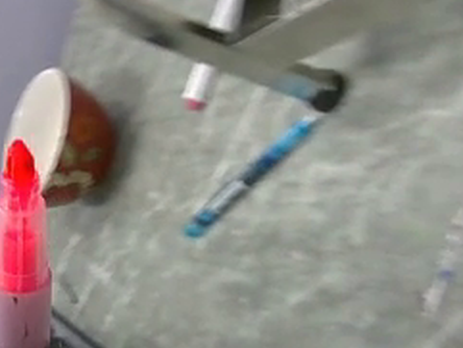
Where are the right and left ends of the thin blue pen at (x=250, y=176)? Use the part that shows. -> (x=318, y=115) and (x=185, y=234)
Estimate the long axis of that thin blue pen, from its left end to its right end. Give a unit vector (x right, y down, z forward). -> (0.60, -0.57, -0.56)
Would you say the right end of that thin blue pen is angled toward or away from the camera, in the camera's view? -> Toward.
